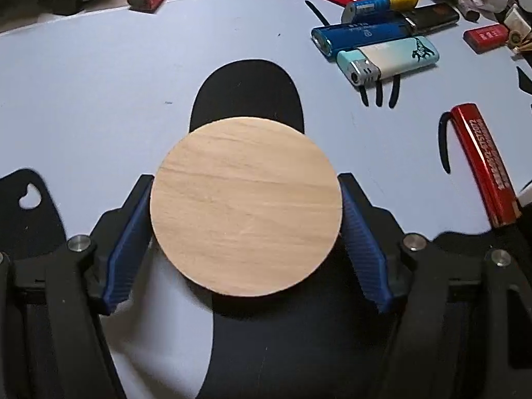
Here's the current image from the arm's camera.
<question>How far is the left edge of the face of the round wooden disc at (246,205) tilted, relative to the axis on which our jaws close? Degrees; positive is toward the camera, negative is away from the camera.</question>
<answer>2</answer>
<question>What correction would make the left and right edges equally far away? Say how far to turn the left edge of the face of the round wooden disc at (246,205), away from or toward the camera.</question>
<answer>turn it away from the camera by 3 degrees</answer>
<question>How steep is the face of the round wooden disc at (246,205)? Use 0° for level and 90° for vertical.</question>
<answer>3 degrees</answer>
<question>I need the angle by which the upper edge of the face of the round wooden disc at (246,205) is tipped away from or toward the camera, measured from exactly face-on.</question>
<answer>away by 16 degrees</answer>
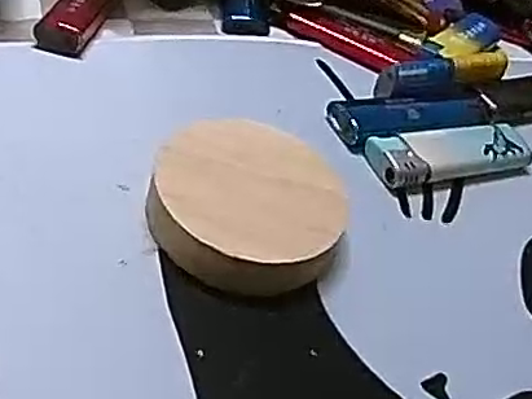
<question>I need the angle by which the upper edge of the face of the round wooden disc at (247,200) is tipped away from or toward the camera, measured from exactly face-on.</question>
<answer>away by 45 degrees</answer>
